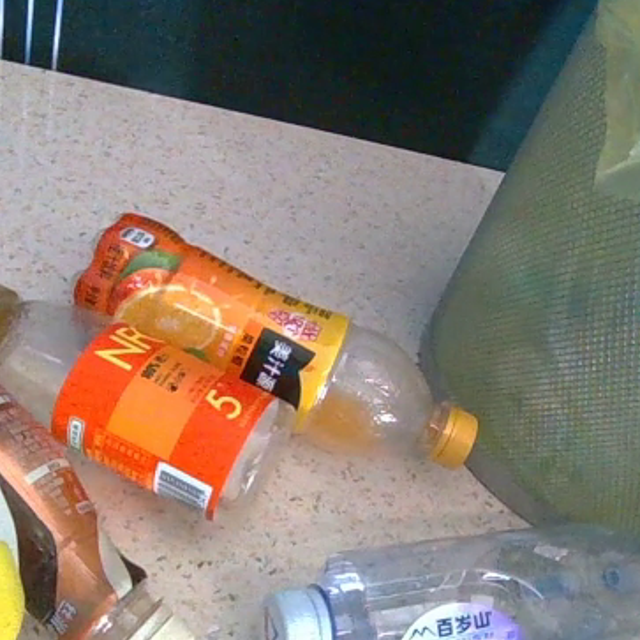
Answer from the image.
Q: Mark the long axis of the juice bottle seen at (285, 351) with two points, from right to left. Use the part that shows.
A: (469, 452) and (95, 246)
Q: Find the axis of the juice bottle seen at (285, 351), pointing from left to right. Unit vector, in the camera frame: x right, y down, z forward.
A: (0.87, 0.49, 0.09)
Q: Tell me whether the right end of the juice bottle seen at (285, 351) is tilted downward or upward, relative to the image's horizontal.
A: Down
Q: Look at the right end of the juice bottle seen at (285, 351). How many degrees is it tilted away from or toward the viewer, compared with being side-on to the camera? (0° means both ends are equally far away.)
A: 4° away
